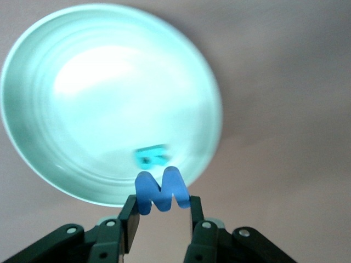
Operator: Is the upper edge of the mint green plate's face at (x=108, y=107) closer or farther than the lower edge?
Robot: closer
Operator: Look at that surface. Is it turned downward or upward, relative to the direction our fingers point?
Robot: down
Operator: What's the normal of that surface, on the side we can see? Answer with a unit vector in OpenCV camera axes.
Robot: [0.02, 0.40, -0.92]
